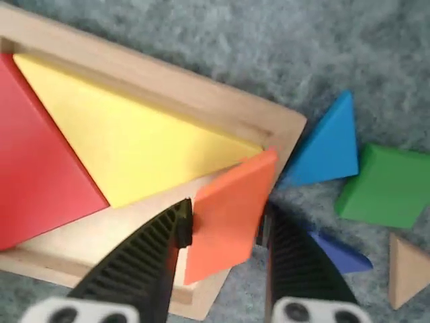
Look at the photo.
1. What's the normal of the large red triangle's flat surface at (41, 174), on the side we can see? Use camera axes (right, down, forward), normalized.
(-0.05, 0.44, -0.90)
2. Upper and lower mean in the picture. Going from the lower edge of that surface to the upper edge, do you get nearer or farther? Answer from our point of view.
Nearer
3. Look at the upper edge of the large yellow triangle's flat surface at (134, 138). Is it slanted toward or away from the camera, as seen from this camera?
Toward the camera
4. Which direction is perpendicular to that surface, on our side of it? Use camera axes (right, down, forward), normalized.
(-0.03, 0.44, -0.90)
